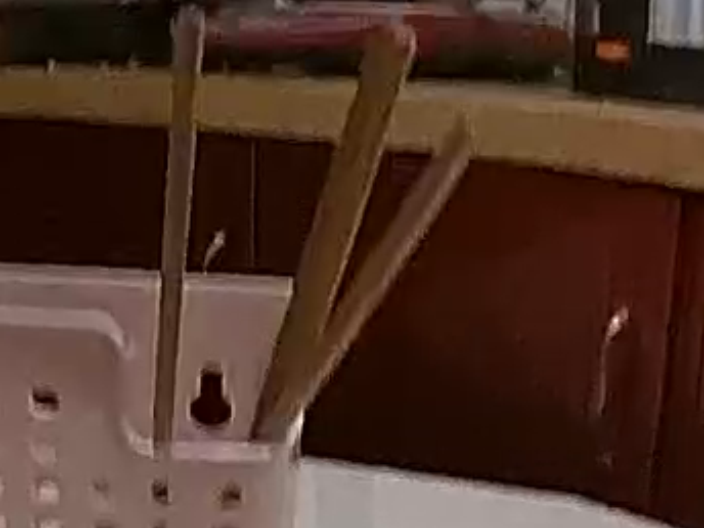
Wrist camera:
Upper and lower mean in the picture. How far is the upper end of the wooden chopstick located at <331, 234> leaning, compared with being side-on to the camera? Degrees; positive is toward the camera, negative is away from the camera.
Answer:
30
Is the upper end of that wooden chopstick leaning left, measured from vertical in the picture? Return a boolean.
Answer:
False
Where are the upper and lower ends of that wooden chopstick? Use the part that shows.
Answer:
<400, 25> and <259, 443>
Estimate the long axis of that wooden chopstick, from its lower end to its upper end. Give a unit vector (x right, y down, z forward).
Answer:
[0.30, -0.82, -0.49]
